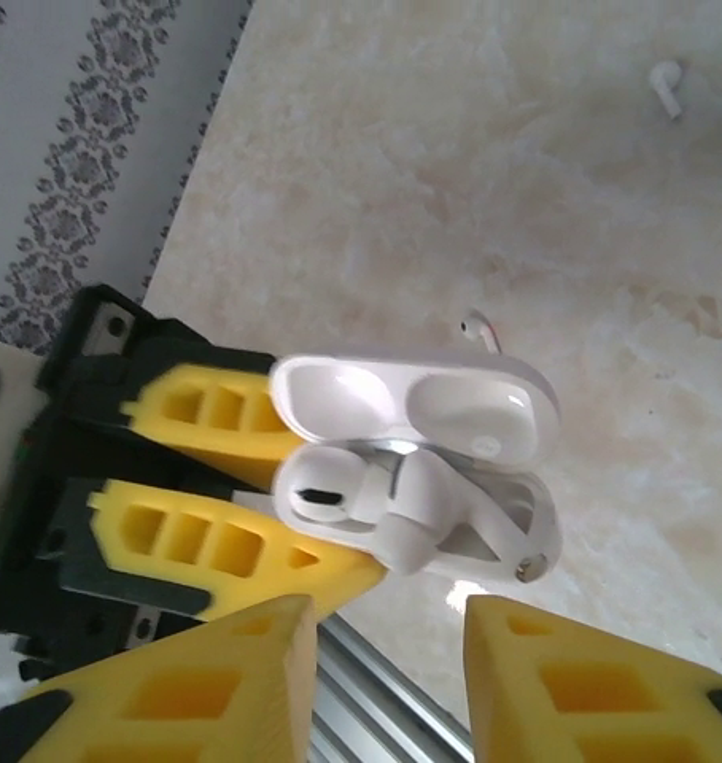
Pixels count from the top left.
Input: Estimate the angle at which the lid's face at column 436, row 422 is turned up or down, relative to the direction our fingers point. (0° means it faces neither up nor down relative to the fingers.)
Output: 4 degrees down.
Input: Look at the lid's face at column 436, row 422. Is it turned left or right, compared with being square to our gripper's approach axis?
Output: Left.
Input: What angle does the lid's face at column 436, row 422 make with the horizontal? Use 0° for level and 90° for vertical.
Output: 36 degrees.
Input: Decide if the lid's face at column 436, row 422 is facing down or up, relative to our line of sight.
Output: Down.
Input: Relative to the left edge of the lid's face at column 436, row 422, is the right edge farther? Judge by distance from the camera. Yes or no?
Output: No.
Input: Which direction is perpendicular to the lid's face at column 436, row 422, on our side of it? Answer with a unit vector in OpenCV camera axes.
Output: [-0.46, 0.45, -0.77]
